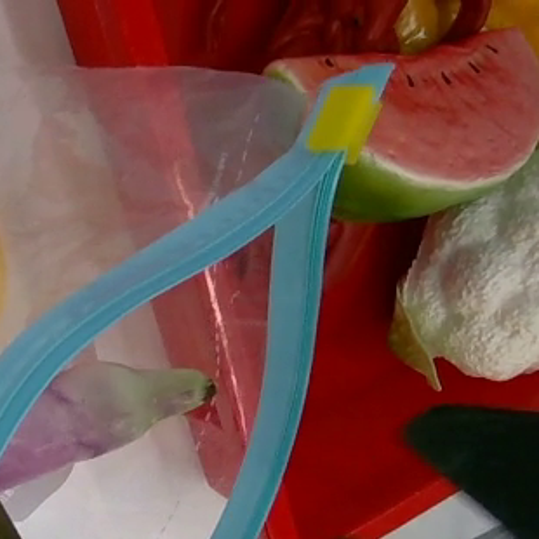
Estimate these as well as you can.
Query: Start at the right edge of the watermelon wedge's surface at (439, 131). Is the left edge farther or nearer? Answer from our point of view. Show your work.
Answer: Normal (right, down, forward): [0.61, -0.47, -0.64]
Result: Nearer
